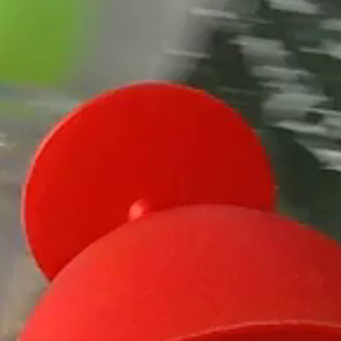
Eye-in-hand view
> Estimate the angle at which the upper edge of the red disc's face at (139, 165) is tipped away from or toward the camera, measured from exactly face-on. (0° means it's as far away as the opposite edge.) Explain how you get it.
Normal (right, down, forward): [0.10, 0.04, -0.99]
Result: toward the camera by 2 deg
